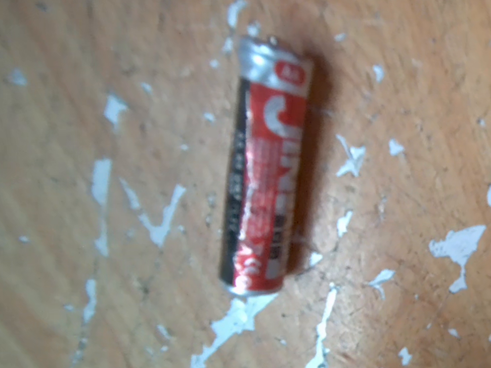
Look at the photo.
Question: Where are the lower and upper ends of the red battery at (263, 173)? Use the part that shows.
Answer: (253, 296) and (274, 38)

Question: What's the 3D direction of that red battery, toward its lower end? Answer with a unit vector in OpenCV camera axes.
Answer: x=-0.11, y=0.97, z=0.20

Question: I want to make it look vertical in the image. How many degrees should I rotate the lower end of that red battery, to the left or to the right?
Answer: Turn it 5° right

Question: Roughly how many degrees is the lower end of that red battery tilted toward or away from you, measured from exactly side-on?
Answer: 11° away

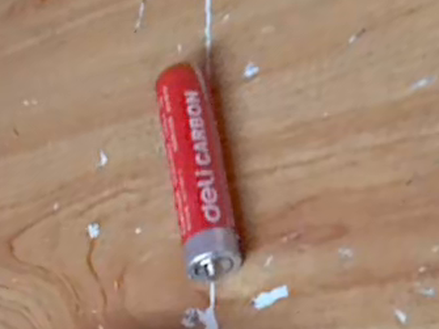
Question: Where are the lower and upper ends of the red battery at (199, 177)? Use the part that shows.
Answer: (219, 281) and (176, 64)

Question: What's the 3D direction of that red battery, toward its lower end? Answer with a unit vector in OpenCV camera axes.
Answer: x=0.20, y=0.84, z=-0.50

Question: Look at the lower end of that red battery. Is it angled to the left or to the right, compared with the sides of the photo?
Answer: Right

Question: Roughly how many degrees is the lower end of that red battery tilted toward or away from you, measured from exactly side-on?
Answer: 30° toward

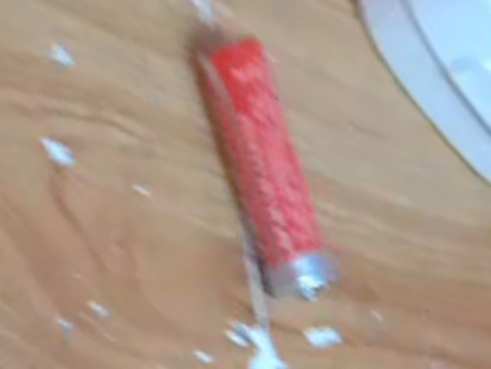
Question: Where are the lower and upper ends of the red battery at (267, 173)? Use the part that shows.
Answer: (306, 299) and (226, 40)

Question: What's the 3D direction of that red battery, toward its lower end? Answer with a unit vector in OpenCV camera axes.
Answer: x=0.32, y=0.93, z=-0.15

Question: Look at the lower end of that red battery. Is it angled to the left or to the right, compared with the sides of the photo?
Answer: Right

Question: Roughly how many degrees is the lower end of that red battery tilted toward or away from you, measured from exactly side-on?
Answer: 9° toward

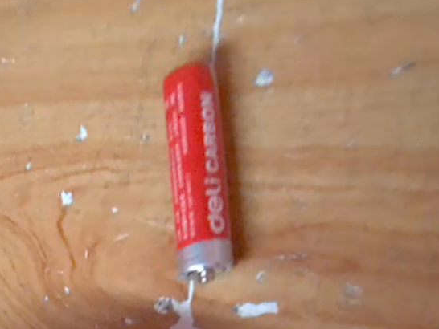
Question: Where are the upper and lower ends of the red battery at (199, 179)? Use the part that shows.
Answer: (185, 65) and (210, 281)

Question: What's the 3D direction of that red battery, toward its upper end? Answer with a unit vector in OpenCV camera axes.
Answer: x=-0.18, y=-0.91, z=0.37

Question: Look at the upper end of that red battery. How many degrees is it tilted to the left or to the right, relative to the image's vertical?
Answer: 7° left

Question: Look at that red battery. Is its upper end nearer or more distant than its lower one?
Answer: More distant

